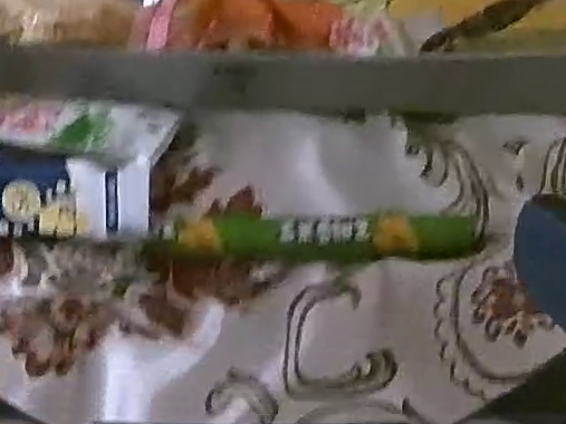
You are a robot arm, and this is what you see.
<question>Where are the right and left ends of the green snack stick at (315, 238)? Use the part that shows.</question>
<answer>(483, 233) and (146, 237)</answer>
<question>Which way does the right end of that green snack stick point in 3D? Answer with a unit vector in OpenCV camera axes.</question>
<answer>[0.99, -0.01, -0.10]</answer>
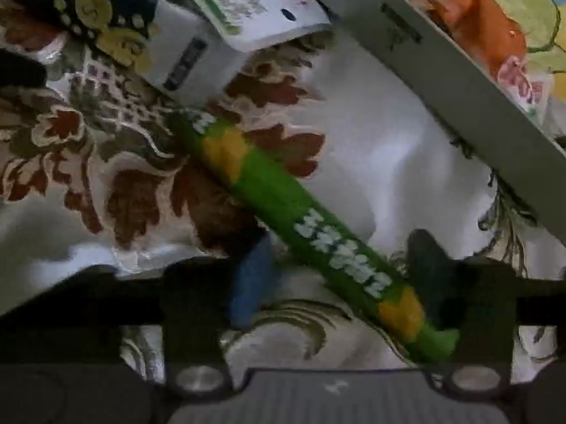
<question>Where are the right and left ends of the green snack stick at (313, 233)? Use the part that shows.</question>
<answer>(450, 355) and (182, 104)</answer>
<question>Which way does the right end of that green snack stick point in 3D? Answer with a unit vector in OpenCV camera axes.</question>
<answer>[0.72, 0.69, -0.10]</answer>
